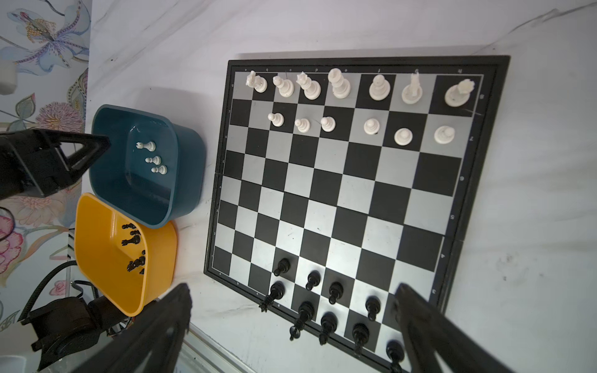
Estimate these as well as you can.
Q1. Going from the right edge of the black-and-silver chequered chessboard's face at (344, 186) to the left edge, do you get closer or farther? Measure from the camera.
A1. Farther

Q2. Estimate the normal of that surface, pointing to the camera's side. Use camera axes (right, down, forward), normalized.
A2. (-0.39, 0.08, -0.92)

